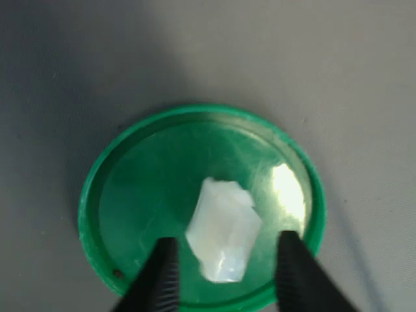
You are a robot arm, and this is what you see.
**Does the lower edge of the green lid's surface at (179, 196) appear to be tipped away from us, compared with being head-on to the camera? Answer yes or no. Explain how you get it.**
Normal (right, down, forward): x=0.05, y=0.39, z=-0.92
Result: Yes.

